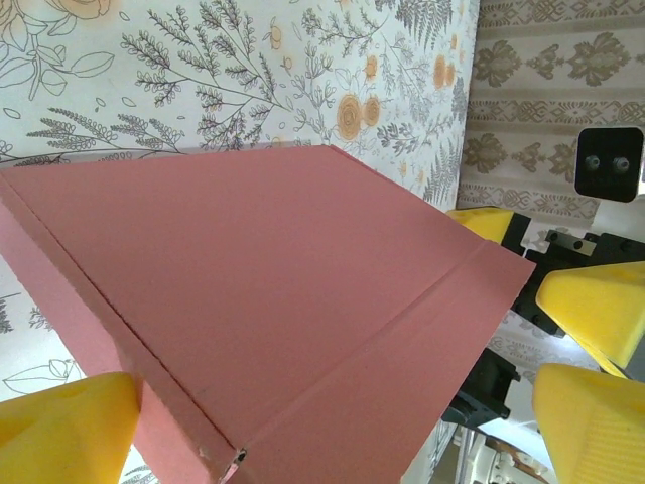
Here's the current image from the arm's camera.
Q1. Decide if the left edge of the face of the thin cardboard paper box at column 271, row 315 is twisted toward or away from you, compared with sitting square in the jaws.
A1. toward

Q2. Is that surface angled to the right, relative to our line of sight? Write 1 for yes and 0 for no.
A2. 1

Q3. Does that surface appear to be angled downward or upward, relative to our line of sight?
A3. up

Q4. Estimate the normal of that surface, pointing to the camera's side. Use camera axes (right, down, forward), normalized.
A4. (0.29, -0.81, -0.50)

